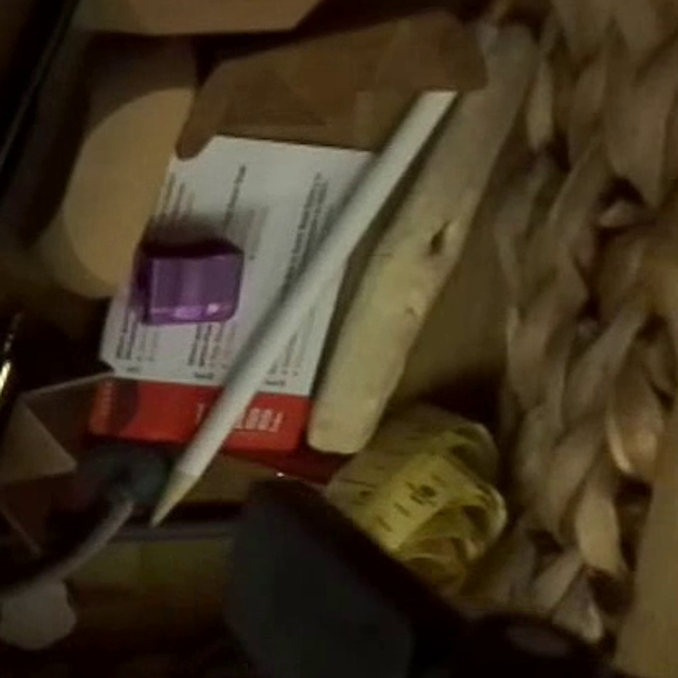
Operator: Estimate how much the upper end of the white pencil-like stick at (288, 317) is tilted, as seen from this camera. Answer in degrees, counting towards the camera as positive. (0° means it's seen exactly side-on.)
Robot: 2
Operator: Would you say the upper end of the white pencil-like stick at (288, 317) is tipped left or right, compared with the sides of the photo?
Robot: Right.
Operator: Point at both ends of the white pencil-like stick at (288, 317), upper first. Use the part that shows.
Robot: (440, 87) and (151, 522)
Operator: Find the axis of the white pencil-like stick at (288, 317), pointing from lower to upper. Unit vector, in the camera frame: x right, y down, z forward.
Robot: x=0.51, y=-0.86, z=-0.03
